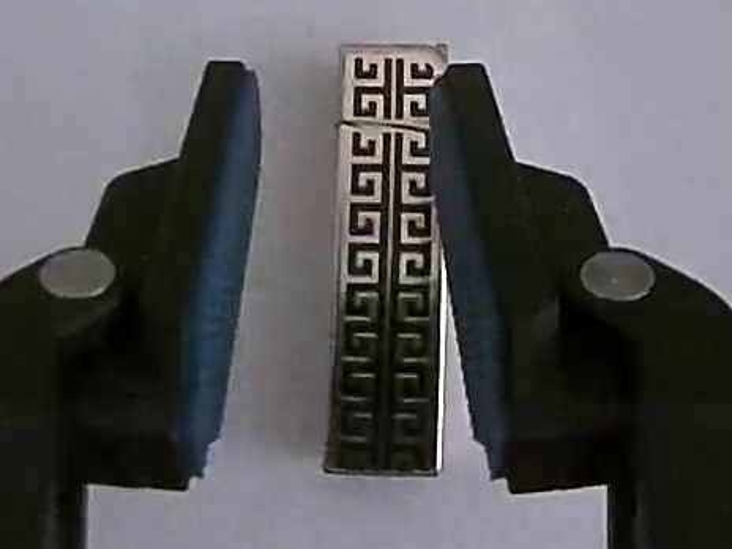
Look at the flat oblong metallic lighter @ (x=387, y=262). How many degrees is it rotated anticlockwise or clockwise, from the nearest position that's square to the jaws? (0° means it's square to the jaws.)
clockwise by 1°
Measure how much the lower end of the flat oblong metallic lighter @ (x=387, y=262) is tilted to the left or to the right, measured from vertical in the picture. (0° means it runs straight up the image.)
0°
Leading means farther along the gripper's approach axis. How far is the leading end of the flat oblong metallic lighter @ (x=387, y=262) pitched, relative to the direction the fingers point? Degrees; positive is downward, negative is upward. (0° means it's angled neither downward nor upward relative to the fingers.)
-46
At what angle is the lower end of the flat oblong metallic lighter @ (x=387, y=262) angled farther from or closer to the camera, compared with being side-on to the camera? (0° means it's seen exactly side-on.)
closer by 5°
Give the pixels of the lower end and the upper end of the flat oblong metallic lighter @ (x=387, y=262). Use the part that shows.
(x=387, y=477) and (x=386, y=44)
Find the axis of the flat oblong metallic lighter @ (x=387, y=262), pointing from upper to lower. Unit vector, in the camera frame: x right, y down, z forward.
x=0.00, y=1.00, z=-0.06
